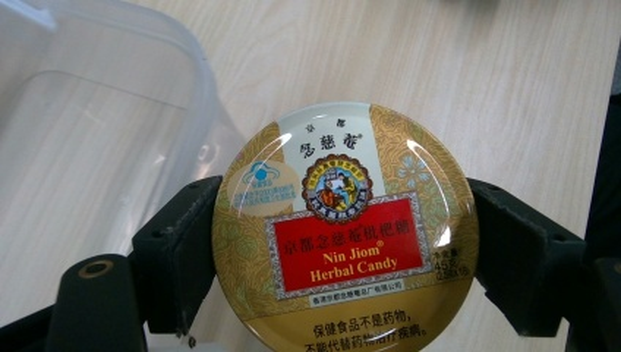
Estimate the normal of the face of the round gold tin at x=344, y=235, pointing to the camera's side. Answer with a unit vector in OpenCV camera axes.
x=0.01, y=-0.08, z=-1.00
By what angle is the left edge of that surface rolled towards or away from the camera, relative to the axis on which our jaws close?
0°
